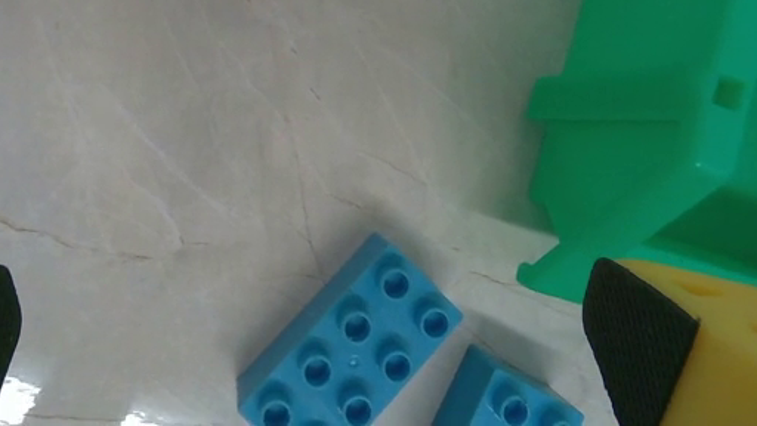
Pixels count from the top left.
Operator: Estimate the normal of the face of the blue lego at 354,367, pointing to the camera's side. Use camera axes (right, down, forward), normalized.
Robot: x=0.20, y=0.09, z=-0.97
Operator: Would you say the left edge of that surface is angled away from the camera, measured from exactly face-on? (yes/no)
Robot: no
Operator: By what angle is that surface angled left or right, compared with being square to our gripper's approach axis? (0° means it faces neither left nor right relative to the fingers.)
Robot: right by 5 degrees
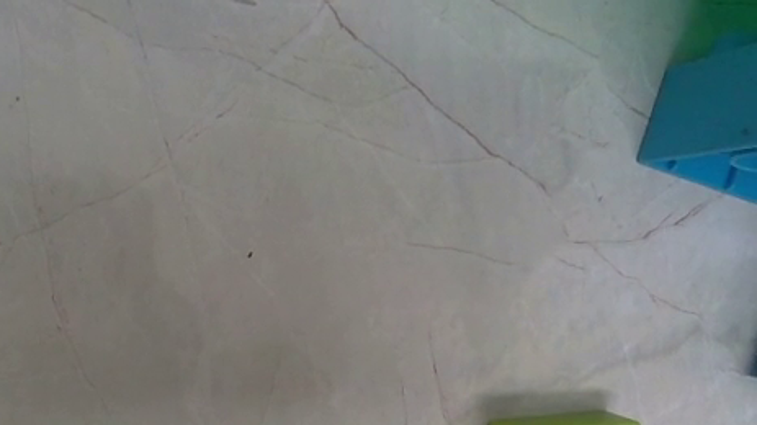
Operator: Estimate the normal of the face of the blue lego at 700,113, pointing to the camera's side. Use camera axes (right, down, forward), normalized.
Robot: x=-0.88, y=-0.20, z=-0.43
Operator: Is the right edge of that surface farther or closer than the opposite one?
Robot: closer
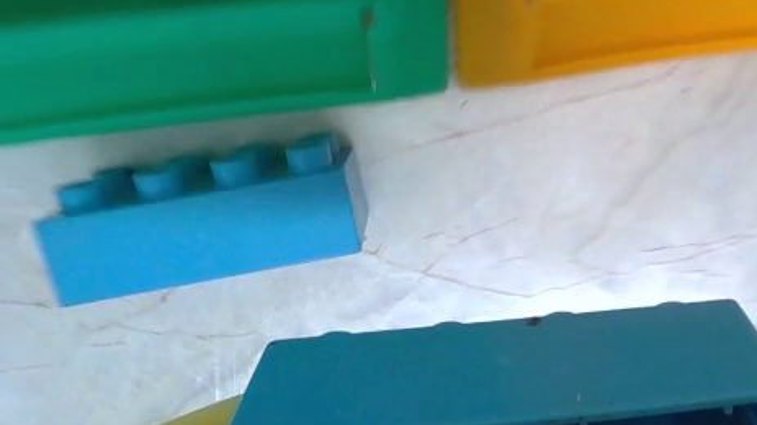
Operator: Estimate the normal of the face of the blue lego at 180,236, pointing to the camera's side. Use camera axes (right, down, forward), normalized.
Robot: x=-0.03, y=0.26, z=-0.96
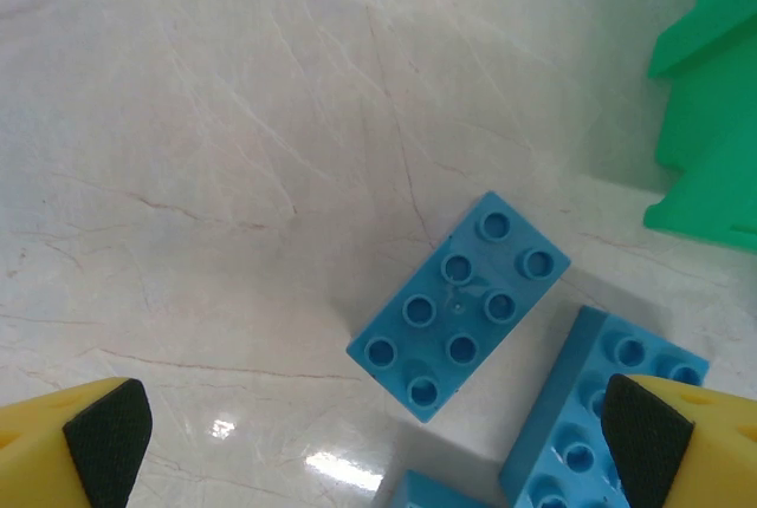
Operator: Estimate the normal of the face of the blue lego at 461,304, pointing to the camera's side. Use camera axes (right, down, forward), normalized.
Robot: x=-0.05, y=0.02, z=-1.00
